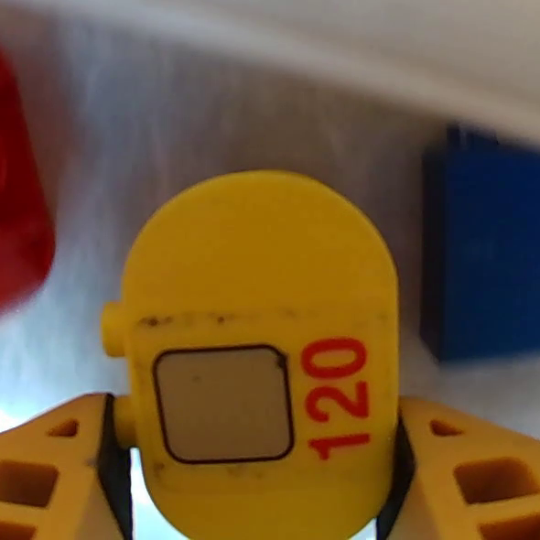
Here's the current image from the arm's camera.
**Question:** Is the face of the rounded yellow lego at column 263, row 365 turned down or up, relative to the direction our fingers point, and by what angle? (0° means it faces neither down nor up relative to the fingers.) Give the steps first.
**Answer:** Normal (right, down, forward): (0.01, 0.15, -0.99)
Fingers: (-0.04, -0.68, 0.74)
Result: Up by 34 degrees

